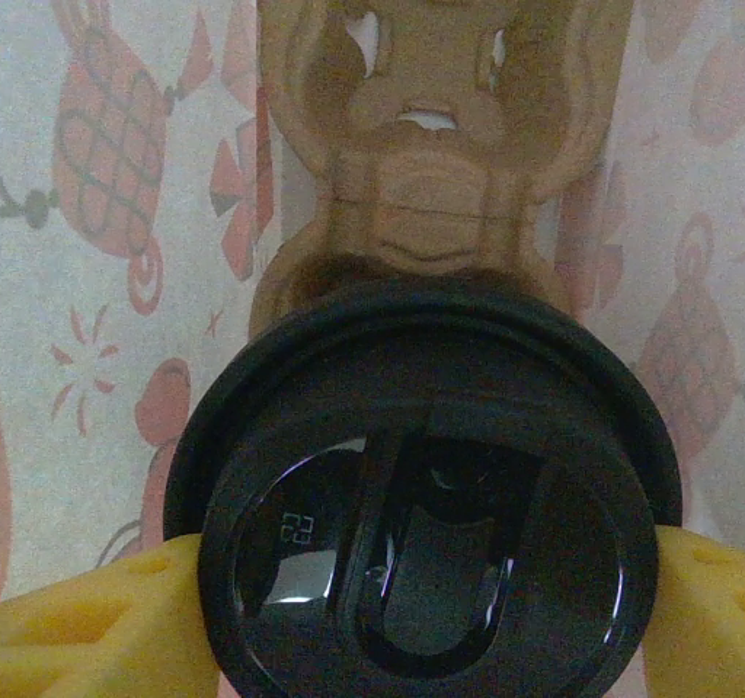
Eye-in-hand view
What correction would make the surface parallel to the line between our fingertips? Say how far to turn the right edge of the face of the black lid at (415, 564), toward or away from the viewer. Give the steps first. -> Normal (right, down, forward): [-0.05, 0.25, -0.97]
Line between the fingertips: [1.00, -0.02, -0.09]
Result: Turn it 2° toward the viewer.
